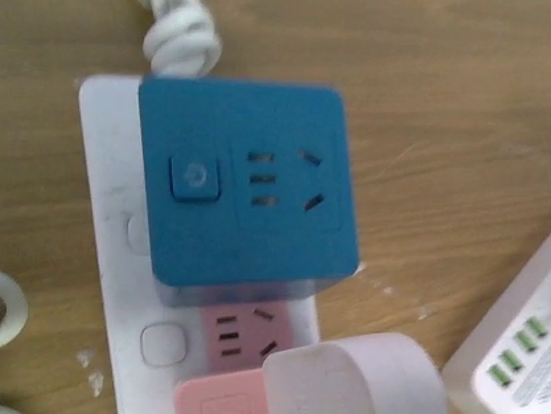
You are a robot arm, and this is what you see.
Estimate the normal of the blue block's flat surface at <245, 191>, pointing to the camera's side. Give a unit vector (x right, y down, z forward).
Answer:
x=0.18, y=-0.27, z=-0.94
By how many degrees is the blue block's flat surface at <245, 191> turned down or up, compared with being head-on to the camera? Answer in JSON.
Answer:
{"direction": "up", "degrees": 18}
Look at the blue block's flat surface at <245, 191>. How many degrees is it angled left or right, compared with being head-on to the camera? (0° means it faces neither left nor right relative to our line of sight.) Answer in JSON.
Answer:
{"direction": "right", "degrees": 8}
